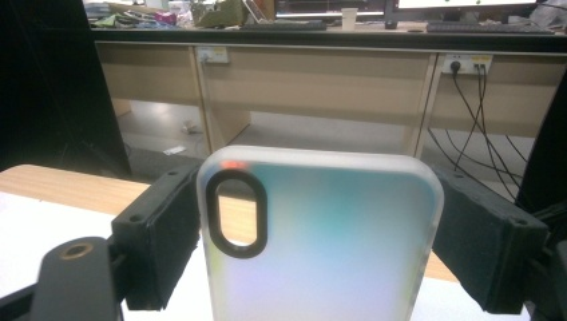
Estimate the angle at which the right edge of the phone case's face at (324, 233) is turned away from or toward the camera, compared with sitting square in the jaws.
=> Toward the camera by 4 deg.
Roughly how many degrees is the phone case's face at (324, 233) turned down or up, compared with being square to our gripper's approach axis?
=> Down by 3 deg.
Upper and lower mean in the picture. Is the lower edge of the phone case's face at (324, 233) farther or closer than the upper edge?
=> Farther.
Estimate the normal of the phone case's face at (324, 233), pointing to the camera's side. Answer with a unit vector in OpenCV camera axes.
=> (-0.07, 0.35, -0.93)
